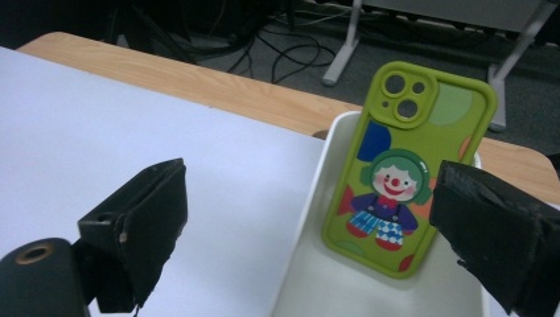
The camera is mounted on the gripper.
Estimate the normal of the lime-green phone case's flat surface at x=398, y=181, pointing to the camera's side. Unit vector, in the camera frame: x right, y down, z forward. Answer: x=-0.37, y=0.20, z=-0.91
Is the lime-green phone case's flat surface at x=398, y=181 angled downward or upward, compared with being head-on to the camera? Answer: Downward
